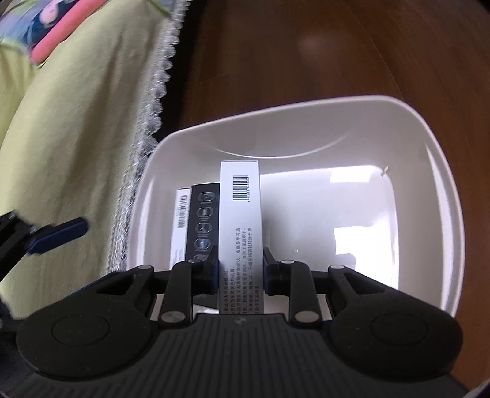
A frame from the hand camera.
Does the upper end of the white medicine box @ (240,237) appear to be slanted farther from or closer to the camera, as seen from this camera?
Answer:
Farther.
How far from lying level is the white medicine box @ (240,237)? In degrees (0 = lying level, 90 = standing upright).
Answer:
2°.
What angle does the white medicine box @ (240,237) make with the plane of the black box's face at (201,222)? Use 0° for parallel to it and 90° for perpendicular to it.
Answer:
2°.
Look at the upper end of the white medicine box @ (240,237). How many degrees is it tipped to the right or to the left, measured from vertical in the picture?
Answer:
Left by 1°.
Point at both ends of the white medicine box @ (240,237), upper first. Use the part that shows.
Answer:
(239,160) and (241,313)
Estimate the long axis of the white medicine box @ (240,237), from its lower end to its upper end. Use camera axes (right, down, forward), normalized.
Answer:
x=-0.02, y=-0.94, z=0.35
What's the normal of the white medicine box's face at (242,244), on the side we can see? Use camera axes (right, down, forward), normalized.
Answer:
x=0.03, y=-0.35, z=-0.94
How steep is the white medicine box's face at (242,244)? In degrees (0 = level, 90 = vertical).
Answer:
24°.
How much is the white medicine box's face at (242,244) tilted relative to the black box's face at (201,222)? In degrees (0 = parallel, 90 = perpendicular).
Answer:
24°.
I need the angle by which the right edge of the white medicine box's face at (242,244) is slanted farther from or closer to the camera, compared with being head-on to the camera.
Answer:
Farther by 1°.
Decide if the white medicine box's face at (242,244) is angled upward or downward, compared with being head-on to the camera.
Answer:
Up.
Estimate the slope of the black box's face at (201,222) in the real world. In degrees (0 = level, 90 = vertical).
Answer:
0°.
